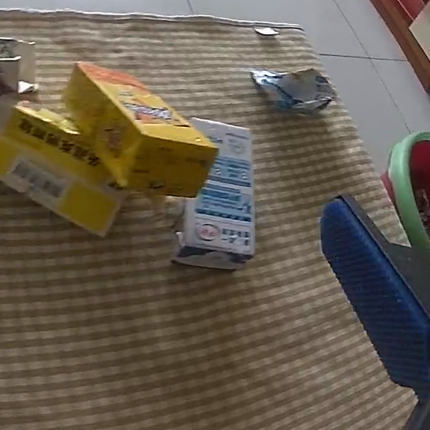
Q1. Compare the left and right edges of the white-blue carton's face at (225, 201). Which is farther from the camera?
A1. right

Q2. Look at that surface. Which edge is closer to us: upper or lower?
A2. lower

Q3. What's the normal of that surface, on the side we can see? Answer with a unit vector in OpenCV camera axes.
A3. (0.36, -0.41, -0.84)

